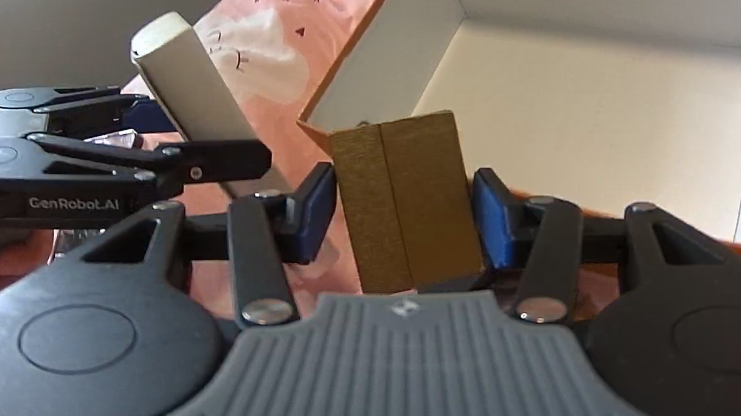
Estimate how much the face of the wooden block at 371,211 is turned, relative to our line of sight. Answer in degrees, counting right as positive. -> 0
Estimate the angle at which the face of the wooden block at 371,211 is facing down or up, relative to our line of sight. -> down by 6 degrees
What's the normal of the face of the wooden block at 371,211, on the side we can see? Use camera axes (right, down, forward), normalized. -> x=0.01, y=0.09, z=-1.00
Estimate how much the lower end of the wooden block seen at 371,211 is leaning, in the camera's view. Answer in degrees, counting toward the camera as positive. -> -6
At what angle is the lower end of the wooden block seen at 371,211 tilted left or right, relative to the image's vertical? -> right by 11 degrees
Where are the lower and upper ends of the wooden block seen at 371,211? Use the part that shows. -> 388,293 and 356,127
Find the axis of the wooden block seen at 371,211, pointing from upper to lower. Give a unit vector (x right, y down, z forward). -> x=0.18, y=0.98, z=0.09
